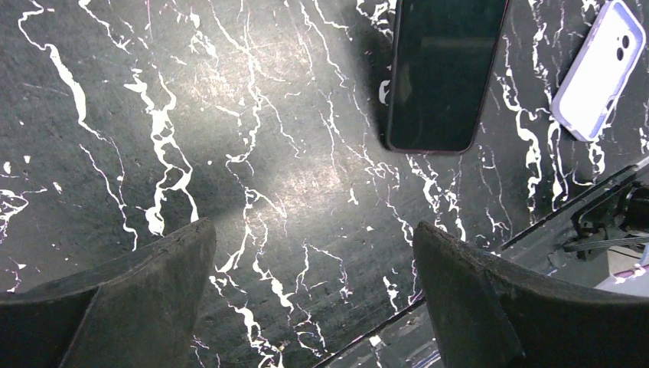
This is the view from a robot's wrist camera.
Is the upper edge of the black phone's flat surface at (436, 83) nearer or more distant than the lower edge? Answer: Nearer.
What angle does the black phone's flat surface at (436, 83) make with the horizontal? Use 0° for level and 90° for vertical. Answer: 39 degrees.
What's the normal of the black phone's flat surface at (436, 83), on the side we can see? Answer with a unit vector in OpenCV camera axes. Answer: (-0.07, 0.61, -0.79)
